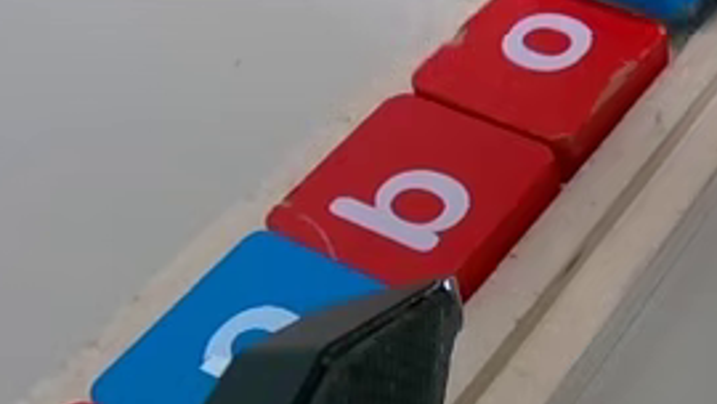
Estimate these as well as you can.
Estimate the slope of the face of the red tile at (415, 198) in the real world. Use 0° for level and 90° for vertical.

3 degrees

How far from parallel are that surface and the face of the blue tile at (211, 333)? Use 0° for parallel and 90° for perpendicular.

2 degrees

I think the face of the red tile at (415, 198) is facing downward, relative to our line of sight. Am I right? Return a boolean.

false

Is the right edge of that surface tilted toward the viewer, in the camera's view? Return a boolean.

true

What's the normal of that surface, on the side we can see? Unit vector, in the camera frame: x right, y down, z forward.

x=-0.21, y=-0.67, z=-0.71

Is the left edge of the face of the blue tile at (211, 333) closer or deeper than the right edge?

deeper

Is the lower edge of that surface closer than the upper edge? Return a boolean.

true

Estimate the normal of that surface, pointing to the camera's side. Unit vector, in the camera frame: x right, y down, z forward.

x=-0.24, y=-0.67, z=-0.70

